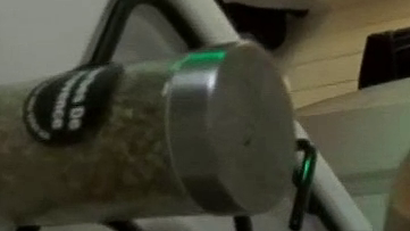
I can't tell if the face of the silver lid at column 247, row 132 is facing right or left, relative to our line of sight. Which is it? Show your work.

Normal (right, down, forward): x=0.80, y=-0.12, z=-0.58
Result: Right

